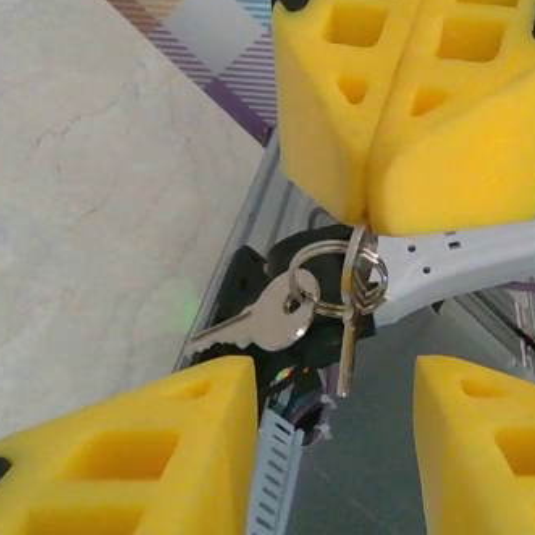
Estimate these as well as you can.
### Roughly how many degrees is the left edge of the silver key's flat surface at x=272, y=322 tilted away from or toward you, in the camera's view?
Away from me by 58°

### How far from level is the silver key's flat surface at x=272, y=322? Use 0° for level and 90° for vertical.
79°

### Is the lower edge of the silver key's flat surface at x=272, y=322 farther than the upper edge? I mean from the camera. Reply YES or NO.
NO

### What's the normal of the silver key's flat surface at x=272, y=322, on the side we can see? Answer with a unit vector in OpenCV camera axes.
[-0.85, -0.15, -0.51]

